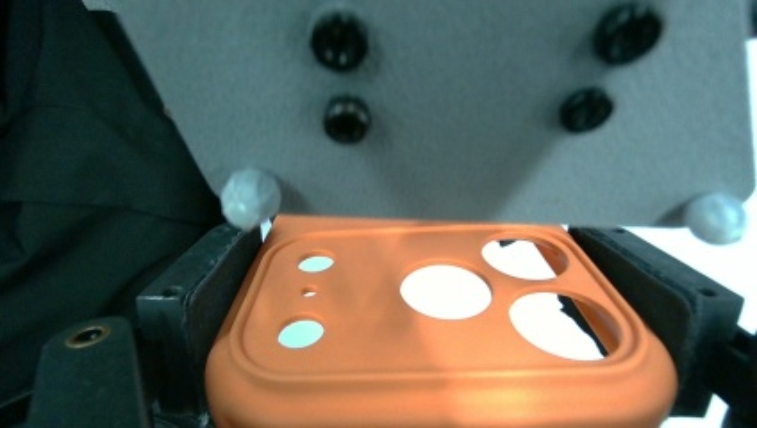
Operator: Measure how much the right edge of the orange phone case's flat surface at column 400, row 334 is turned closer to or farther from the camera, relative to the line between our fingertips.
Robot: closer by 2 degrees
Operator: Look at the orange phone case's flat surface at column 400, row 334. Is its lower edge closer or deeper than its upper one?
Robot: closer
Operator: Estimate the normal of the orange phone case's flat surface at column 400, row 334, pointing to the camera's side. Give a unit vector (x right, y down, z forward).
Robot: (-0.03, -0.86, -0.51)
